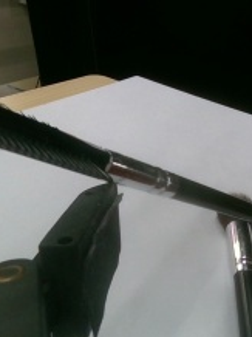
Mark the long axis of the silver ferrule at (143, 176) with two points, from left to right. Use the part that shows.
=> (108, 165) and (177, 187)
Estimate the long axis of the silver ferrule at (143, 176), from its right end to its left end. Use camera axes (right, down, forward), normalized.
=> (-0.77, -0.24, -0.59)
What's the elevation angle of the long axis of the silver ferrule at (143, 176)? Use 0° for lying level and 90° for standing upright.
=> 30 deg
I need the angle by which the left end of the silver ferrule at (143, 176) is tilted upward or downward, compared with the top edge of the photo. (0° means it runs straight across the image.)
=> up by 17 deg
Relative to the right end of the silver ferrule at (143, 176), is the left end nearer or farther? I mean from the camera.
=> nearer
